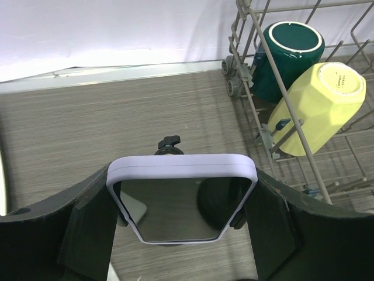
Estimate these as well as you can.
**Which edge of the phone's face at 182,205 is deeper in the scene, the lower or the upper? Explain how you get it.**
Normal (right, down, forward): [0.03, 0.78, -0.63]
Result: Lower

